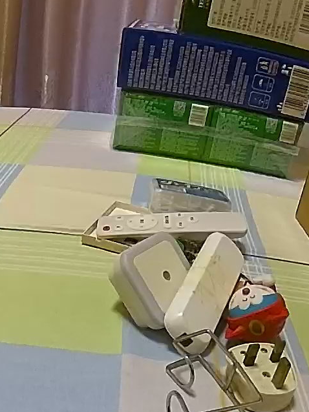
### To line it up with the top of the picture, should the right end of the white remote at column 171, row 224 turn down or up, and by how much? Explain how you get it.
Ends: right column 247, row 223; left column 95, row 228
Result: turn it down by 2 degrees

